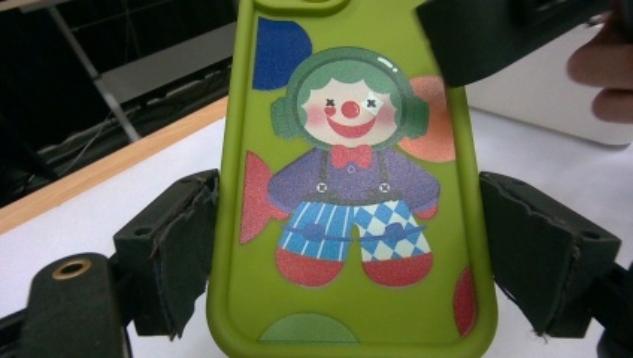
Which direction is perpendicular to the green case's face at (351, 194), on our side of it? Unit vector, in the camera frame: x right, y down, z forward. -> [0.00, -0.30, -0.95]
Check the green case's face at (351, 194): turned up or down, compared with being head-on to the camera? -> up
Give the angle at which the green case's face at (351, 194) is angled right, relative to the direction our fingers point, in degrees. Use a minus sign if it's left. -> 0
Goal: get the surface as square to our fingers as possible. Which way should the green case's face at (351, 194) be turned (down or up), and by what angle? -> turn it down by 35°
